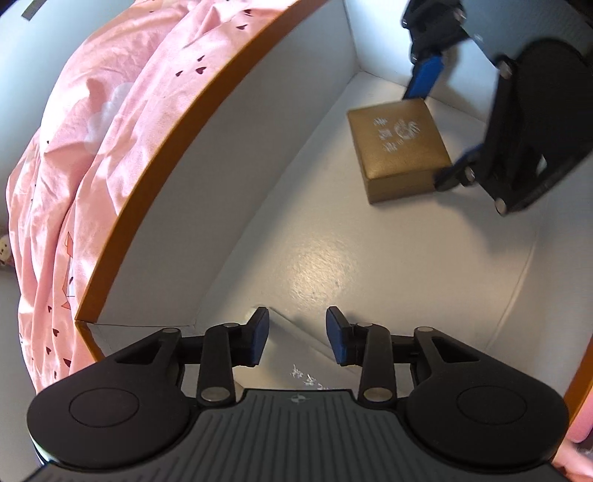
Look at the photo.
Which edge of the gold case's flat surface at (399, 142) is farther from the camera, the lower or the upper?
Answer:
Upper.
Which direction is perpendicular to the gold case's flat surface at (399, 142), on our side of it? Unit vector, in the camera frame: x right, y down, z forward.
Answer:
(-0.29, -0.23, -0.93)
